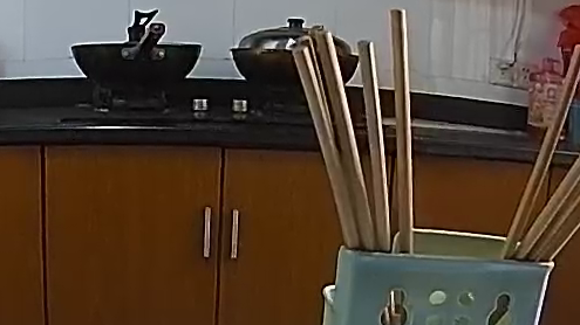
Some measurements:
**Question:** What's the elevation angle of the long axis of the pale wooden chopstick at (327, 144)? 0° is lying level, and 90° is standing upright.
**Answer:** 61°.

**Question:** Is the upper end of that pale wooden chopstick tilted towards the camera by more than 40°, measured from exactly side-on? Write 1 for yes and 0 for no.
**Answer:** 0

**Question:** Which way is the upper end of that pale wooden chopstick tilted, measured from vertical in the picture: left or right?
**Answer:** Left.

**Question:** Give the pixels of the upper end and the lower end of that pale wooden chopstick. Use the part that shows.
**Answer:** (297, 41) and (354, 249)

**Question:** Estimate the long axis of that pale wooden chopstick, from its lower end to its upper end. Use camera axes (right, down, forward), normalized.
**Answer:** (-0.25, -0.85, -0.47)

